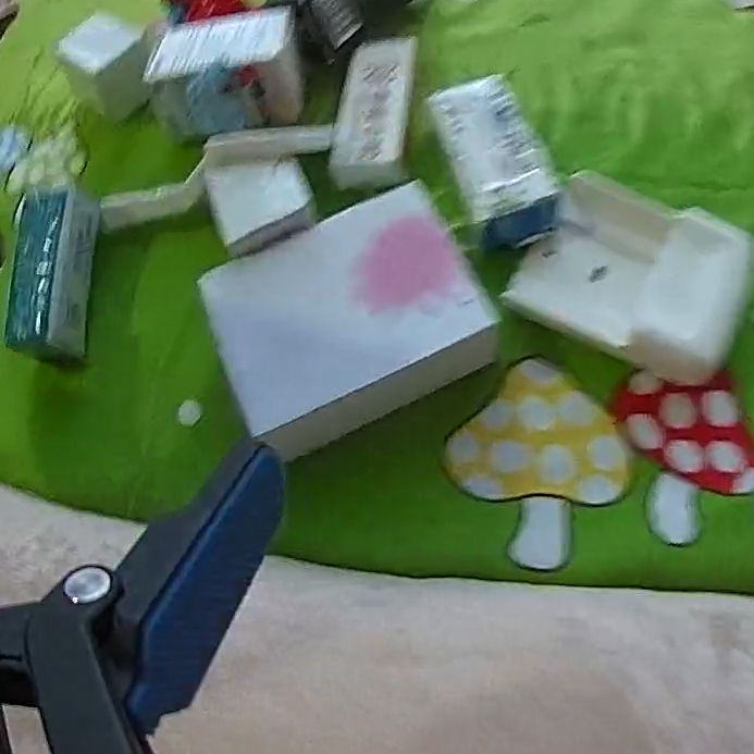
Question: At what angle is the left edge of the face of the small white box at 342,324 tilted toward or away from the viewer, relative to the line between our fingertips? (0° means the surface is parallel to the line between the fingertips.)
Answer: 2° toward the viewer.

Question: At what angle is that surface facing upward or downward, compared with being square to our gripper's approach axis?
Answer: 45° upward.

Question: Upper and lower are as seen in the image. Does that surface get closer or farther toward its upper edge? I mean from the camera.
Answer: Farther.

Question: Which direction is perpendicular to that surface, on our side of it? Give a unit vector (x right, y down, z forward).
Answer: [-0.16, -0.36, -0.92]

